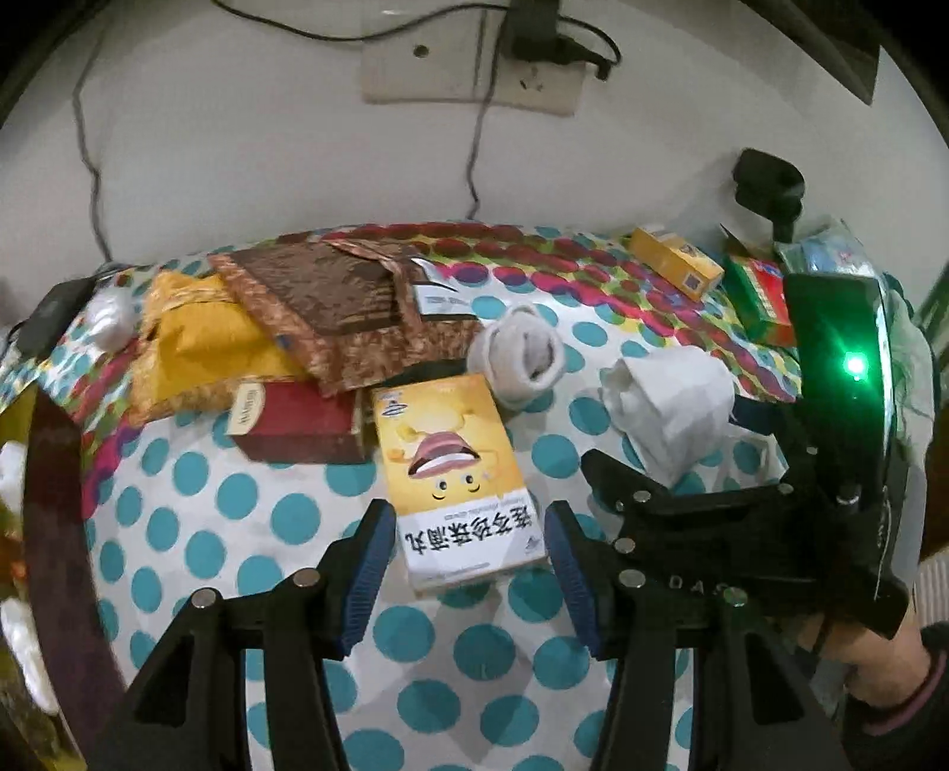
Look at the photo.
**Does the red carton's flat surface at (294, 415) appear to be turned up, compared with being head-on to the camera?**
Yes.

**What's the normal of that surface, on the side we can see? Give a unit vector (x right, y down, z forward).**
(0.12, -0.56, -0.82)

